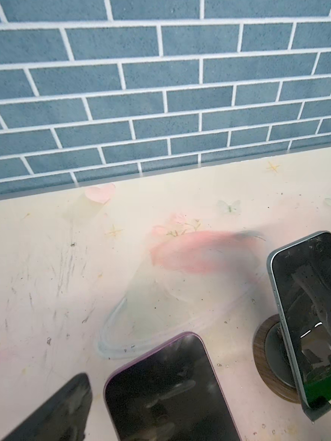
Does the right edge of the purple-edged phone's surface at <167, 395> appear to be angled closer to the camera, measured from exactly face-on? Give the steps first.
Normal (right, down, forward): (0.13, -0.24, -0.96)
Result: No.
